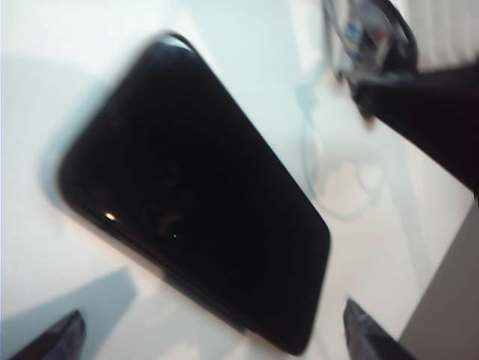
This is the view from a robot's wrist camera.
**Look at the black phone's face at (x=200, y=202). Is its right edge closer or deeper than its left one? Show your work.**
Normal (right, down, forward): (0.77, -0.05, -0.63)
Result: deeper

